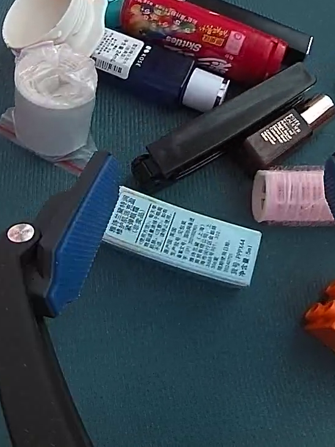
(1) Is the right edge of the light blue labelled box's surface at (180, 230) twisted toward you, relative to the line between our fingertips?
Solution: no
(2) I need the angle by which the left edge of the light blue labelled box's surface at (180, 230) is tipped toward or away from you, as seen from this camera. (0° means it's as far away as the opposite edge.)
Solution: 5° toward me
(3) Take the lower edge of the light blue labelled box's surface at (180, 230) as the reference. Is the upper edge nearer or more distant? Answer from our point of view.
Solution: more distant
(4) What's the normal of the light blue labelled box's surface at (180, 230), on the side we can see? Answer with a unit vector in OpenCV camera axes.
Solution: [0.05, -0.18, -0.98]
